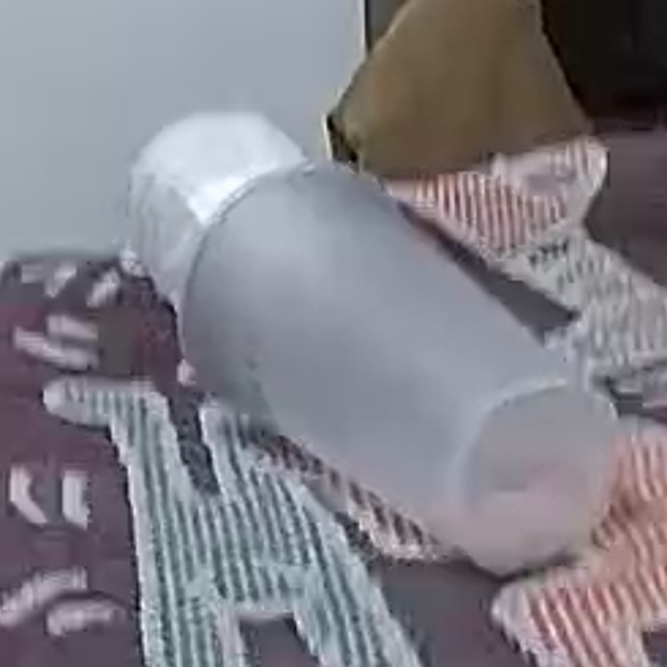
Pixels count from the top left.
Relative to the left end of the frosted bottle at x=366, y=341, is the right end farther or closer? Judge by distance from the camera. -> closer
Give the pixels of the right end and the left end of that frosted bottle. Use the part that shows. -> x=592, y=535 and x=149, y=141
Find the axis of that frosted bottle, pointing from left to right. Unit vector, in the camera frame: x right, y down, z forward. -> x=0.51, y=0.44, z=-0.74
